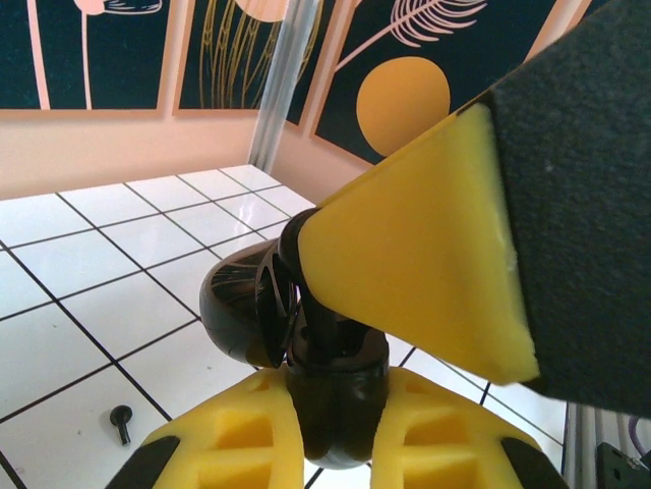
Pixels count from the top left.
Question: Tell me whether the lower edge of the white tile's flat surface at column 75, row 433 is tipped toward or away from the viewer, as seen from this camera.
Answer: toward the viewer

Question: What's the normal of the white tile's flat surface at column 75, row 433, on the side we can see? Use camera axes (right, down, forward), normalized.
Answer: (0.32, -0.82, -0.48)

